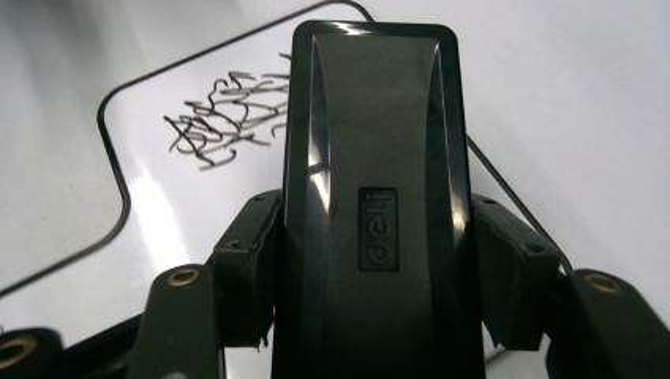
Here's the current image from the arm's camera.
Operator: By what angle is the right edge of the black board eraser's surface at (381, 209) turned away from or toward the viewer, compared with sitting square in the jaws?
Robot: Toward by 2 deg.
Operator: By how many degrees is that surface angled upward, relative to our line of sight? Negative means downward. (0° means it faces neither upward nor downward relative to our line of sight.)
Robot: 10
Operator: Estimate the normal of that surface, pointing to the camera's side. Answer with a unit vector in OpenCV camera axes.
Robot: x=-0.03, y=-0.22, z=-0.97
